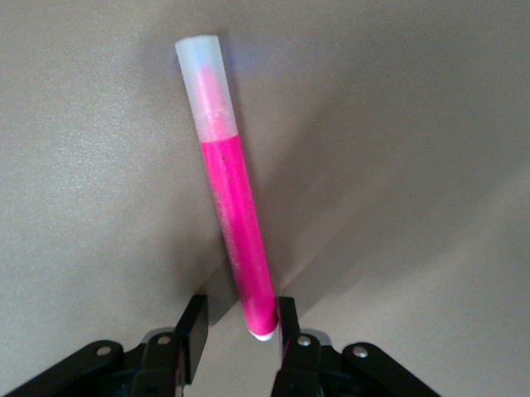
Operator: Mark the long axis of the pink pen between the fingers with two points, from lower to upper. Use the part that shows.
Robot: (266, 340) and (195, 36)
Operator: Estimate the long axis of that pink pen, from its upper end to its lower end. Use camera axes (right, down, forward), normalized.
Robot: [0.19, 0.93, 0.31]
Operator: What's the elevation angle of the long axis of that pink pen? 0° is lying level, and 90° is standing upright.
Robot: 1 degree
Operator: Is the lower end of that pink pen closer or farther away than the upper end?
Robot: farther away
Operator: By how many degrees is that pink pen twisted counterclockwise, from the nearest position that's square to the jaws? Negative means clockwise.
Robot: 10
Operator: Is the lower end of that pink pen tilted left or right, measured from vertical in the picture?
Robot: right
